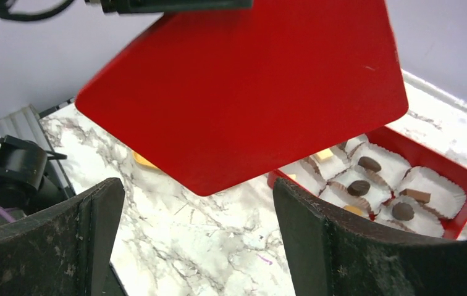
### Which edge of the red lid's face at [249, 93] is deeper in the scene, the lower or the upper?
lower

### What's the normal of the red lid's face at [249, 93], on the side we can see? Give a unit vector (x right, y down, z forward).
(0.10, 0.72, -0.69)

